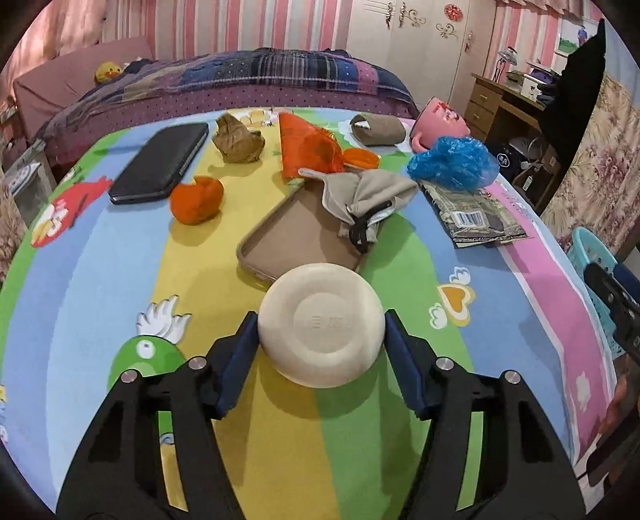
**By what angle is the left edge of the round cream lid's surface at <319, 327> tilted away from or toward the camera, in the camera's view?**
3° toward the camera

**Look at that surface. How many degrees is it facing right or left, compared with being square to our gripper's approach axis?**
2° right

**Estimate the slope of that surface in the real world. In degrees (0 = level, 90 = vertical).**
17°

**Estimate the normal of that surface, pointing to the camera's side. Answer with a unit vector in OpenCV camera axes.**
(0.05, -0.37, -0.93)

